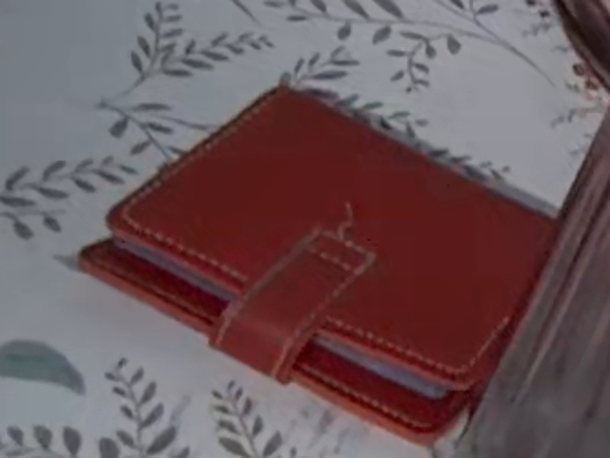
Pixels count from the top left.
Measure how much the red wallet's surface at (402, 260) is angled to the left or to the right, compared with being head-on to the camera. right by 4°
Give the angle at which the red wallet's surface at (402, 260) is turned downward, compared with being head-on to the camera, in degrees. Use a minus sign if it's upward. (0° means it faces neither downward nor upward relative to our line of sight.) -37
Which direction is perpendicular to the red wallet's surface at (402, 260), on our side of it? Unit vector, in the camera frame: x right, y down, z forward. x=0.03, y=-0.62, z=-0.78
